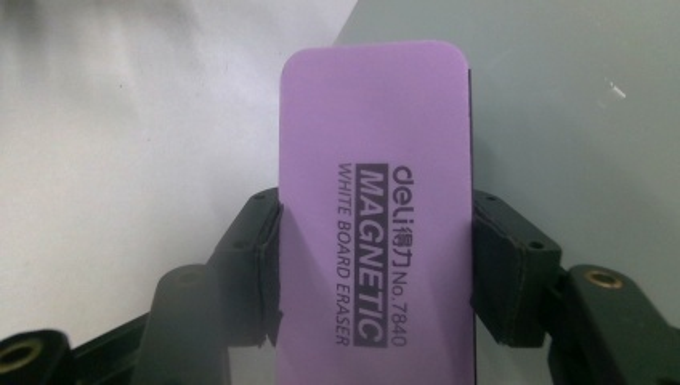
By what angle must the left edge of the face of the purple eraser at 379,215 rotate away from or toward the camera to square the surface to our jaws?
Turn it toward the camera by 8 degrees.
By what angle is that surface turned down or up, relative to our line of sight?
Up by 3 degrees.
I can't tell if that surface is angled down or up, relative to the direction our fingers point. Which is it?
Up.
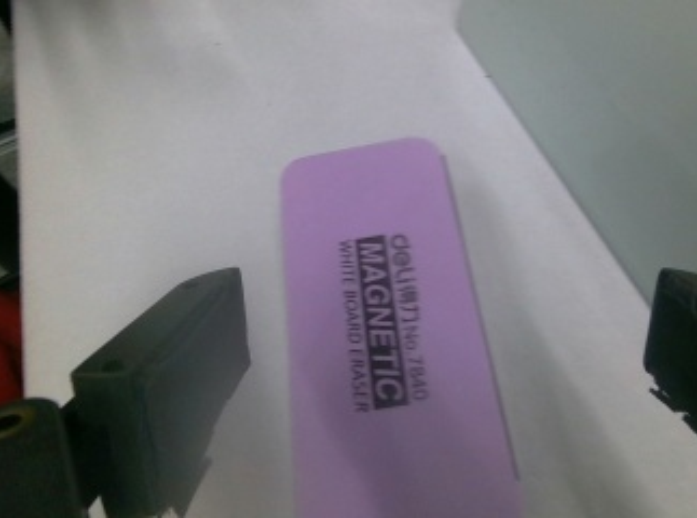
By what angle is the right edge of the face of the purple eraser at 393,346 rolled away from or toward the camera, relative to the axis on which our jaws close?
Toward the camera by 6 degrees.
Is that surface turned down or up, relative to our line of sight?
Up.
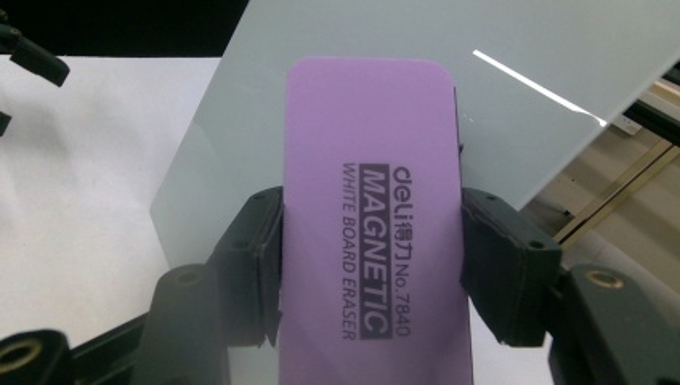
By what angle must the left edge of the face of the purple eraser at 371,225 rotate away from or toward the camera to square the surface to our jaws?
0 degrees.
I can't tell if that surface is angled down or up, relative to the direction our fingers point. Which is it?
Up.
